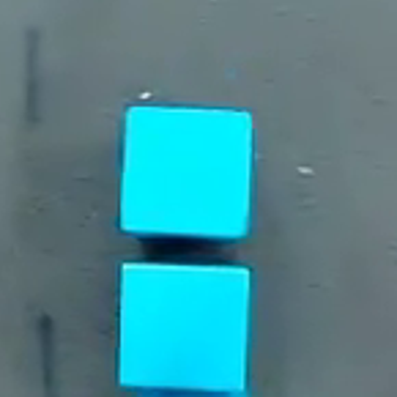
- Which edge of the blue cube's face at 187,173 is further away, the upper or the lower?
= Upper.
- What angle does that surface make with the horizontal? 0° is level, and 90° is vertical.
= 2°.
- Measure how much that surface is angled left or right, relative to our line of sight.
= Left by 2°.
